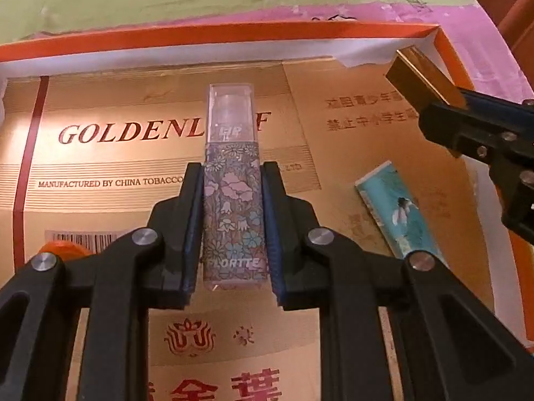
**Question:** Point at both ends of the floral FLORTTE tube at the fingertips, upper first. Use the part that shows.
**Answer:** x=230, y=84 and x=237, y=288

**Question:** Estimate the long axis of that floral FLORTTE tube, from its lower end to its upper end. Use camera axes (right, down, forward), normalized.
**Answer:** x=-0.08, y=-0.93, z=0.36

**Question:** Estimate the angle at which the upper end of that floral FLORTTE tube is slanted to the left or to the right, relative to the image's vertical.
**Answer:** 2° left

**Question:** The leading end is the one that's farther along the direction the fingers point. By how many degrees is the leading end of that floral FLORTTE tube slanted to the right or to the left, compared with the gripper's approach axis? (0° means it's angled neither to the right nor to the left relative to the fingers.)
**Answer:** 2° left

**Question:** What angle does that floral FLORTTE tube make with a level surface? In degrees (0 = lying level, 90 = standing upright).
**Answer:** 5°

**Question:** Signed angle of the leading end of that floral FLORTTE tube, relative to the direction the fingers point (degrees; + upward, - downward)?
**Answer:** 34

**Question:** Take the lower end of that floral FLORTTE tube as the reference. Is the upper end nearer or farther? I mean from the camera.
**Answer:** Farther

